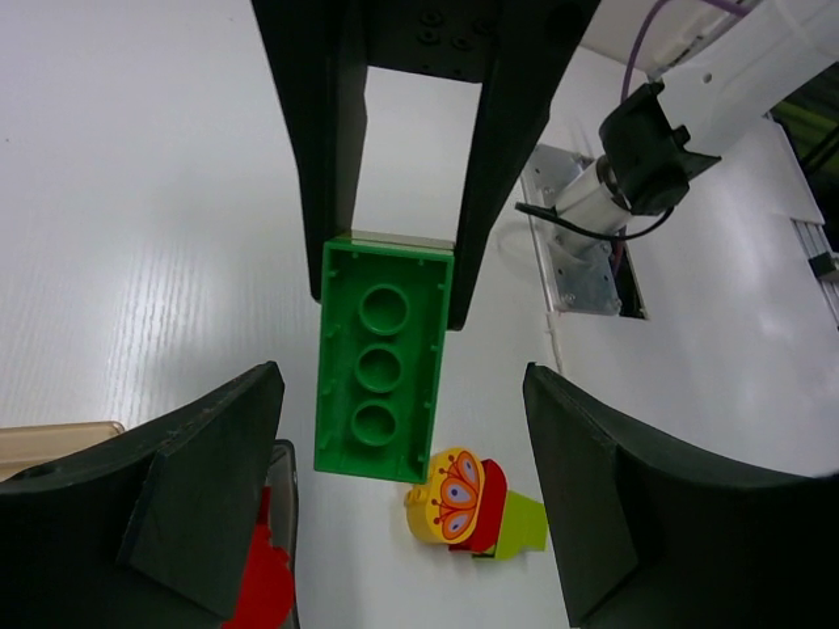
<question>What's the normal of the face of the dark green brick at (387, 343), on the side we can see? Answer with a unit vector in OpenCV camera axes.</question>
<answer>(-0.06, 0.26, -0.96)</answer>
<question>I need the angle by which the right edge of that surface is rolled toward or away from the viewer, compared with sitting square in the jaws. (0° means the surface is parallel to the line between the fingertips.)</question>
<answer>3° toward</answer>
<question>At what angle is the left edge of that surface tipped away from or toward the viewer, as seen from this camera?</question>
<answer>8° away</answer>
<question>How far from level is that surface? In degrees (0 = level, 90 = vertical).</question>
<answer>47°</answer>
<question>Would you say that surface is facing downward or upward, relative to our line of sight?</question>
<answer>down</answer>
